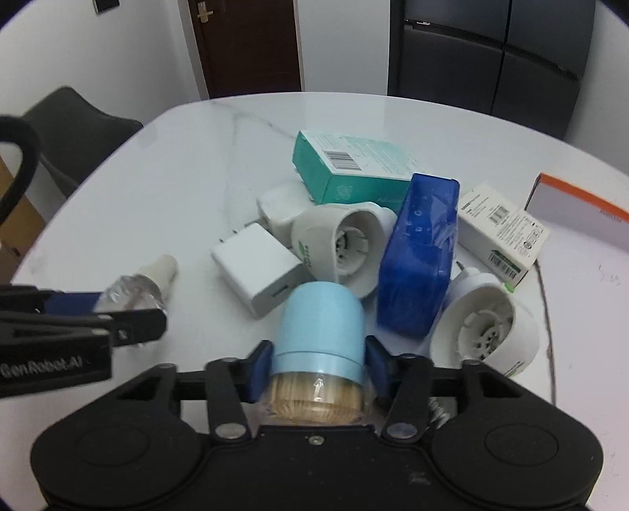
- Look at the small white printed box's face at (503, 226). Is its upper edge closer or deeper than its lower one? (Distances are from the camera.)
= deeper
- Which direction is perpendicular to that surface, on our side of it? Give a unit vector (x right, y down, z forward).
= [-0.07, -0.64, -0.77]
